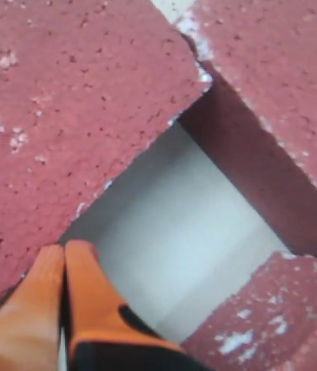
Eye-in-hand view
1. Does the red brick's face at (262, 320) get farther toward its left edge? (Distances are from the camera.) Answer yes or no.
Yes.
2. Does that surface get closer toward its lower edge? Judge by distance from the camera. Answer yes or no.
Yes.
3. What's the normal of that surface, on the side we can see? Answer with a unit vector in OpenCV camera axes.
x=-0.59, y=-0.75, z=-0.29
